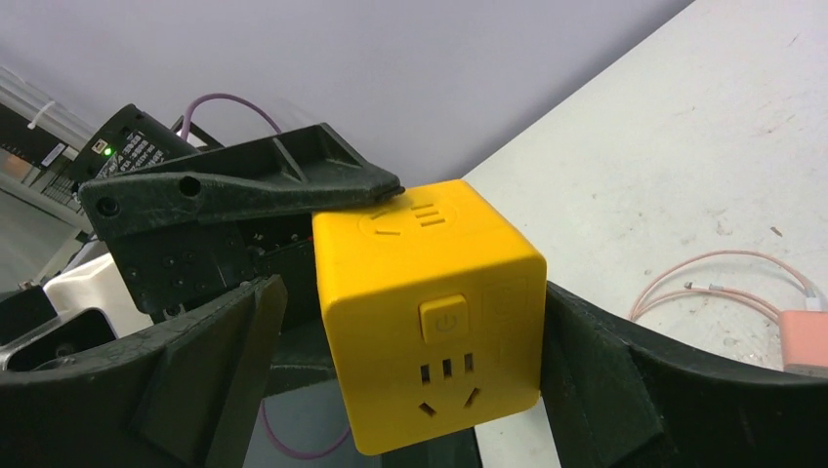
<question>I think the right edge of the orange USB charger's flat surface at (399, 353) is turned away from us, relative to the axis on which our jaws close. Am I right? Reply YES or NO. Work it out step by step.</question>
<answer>Normal (right, down, forward): (0.21, 0.44, -0.87)
Line between the fingertips: (1.00, 0.00, 0.01)
Result: YES</answer>
